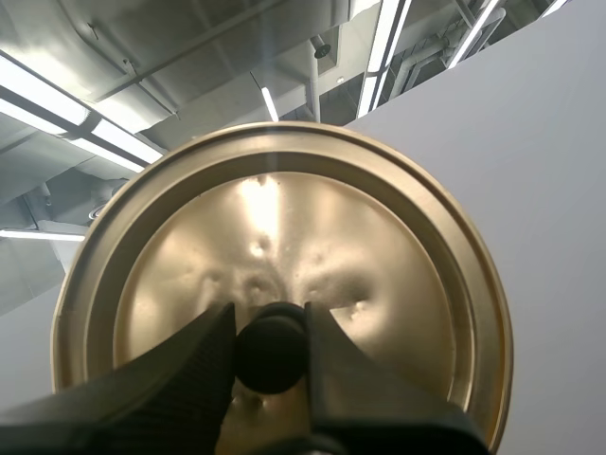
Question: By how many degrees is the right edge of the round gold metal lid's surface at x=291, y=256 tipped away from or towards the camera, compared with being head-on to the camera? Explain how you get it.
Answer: Normal (right, down, forward): x=-0.05, y=-0.11, z=-0.99
Result: Towards by 4 deg.

